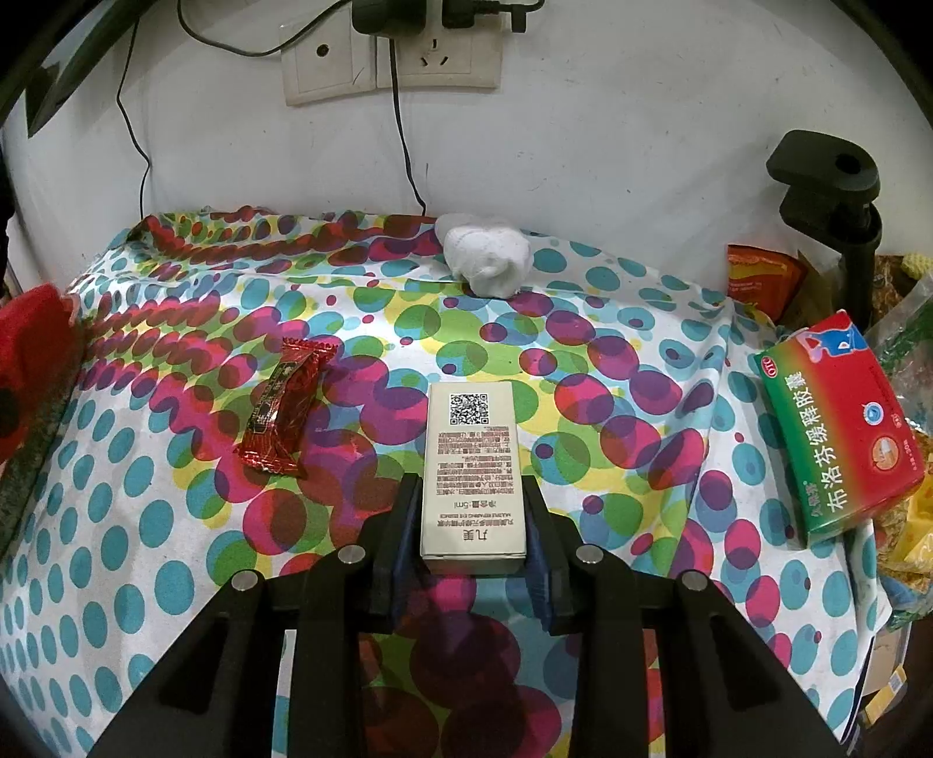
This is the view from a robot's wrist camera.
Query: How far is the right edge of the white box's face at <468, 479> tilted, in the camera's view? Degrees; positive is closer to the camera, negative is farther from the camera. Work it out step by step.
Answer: Normal (right, down, forward): (-0.01, -0.65, -0.76)
Result: 0
